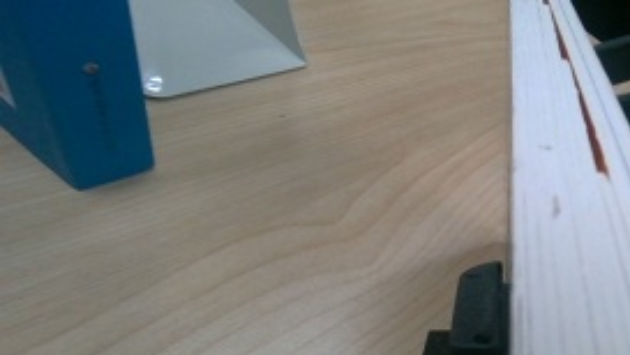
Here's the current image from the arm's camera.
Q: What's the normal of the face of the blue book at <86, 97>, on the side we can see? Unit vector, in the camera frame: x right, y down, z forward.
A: (0.61, 0.61, -0.51)
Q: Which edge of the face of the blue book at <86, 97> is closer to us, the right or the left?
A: the left edge
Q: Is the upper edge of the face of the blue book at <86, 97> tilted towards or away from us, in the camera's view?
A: towards us
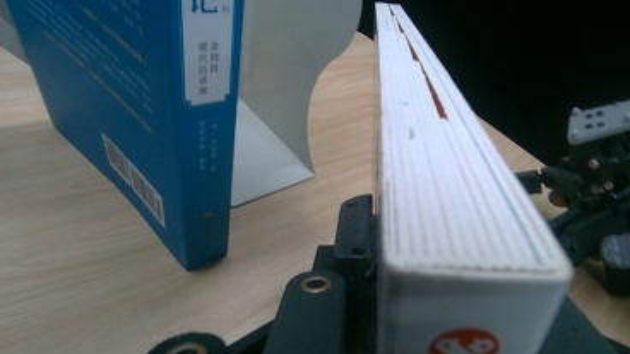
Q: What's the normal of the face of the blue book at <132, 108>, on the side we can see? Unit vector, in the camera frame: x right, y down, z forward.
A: (-0.69, 0.38, -0.62)
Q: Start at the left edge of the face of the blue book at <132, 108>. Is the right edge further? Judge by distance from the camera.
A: no
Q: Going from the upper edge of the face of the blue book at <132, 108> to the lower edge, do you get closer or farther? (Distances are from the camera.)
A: farther
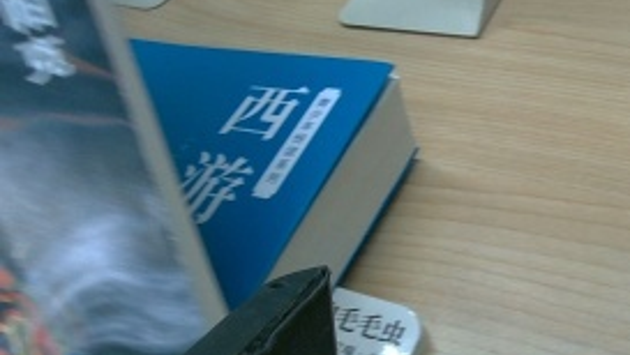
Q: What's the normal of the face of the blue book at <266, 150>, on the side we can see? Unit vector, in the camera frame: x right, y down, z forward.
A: (-0.41, -0.64, -0.65)
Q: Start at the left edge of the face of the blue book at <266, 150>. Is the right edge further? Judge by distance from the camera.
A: no
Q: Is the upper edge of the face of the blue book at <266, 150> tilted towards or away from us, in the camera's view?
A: away from us
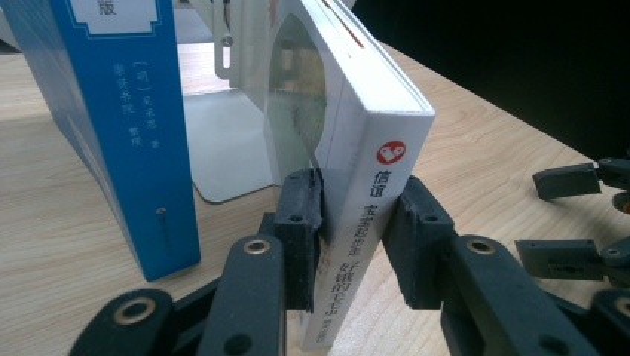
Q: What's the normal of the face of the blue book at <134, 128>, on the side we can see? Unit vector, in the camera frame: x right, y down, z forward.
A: (0.55, 0.62, -0.56)
